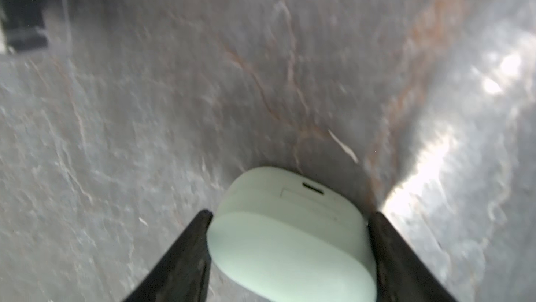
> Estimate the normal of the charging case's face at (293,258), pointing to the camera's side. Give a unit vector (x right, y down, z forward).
x=-0.28, y=0.53, z=-0.80
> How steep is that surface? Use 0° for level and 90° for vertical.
7°
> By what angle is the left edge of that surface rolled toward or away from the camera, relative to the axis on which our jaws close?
12° away from the camera
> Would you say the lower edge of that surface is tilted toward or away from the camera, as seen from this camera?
away from the camera
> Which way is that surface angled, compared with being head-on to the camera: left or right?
left
